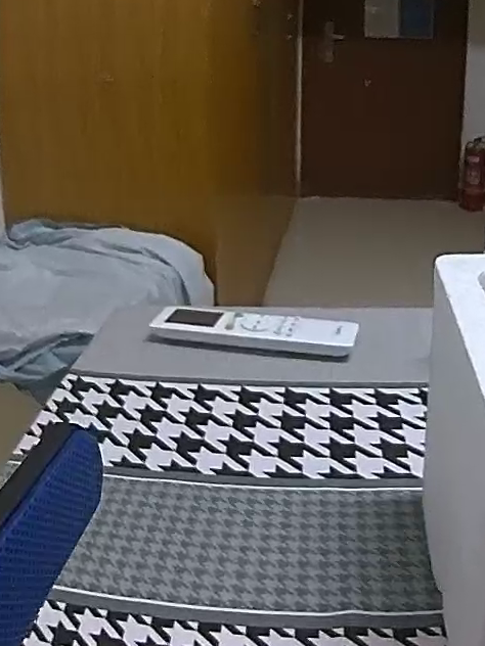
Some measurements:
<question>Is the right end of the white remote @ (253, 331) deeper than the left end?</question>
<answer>Nope</answer>
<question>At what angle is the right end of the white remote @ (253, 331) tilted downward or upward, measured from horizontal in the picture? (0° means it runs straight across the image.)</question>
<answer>5 deg downward</answer>
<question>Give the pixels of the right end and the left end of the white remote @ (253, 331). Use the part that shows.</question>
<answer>(357, 340) and (150, 321)</answer>
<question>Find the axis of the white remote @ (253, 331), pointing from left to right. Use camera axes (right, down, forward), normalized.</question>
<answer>x=0.97, y=0.08, z=-0.25</answer>
